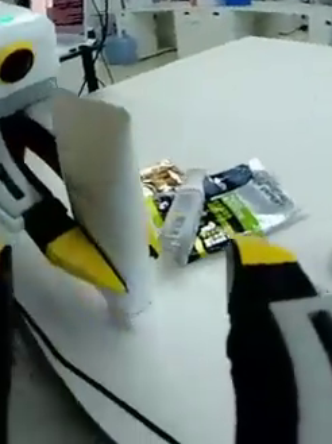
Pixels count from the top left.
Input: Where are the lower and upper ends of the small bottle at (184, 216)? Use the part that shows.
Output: (170, 263) and (196, 169)
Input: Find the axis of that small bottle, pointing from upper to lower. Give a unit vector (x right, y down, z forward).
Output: [-0.23, 0.70, -0.68]
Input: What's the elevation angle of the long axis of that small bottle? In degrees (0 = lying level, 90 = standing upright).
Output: 2°.
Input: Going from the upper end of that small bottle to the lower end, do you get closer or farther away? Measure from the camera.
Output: Closer.
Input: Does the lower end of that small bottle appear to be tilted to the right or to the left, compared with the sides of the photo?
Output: Left.
